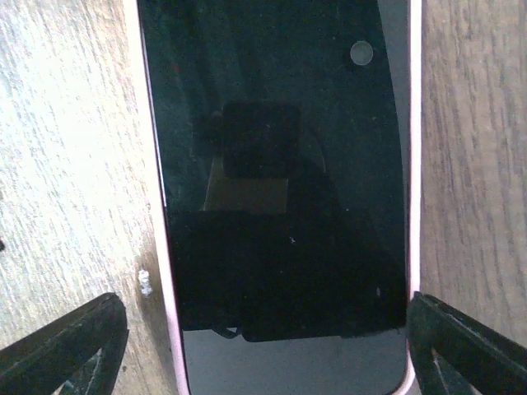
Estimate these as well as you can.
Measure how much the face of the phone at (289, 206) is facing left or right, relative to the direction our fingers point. 4° right
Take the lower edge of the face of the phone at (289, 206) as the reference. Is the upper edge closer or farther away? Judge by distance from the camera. Closer
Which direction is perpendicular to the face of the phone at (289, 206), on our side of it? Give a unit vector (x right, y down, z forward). [0.05, 0.18, -0.98]
